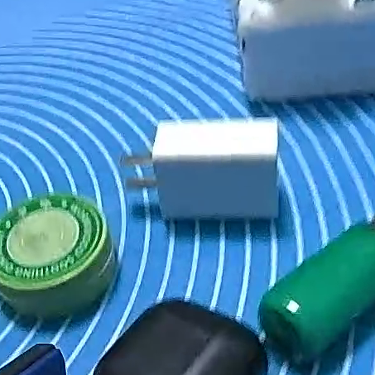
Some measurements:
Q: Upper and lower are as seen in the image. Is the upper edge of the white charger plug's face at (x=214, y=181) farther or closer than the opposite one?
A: Closer.
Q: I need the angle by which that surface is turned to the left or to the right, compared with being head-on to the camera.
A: To the left by 4°.
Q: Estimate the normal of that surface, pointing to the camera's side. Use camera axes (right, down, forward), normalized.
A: x=-0.09, y=0.61, z=-0.79
